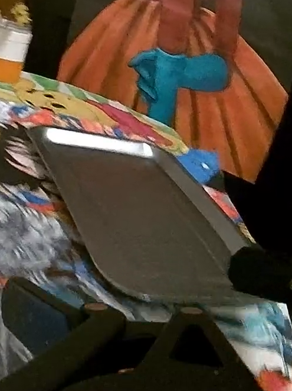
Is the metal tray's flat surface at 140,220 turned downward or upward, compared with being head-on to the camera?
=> up
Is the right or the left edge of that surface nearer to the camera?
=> left
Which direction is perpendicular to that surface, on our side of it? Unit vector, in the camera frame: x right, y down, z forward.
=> (0.37, -0.85, -0.36)
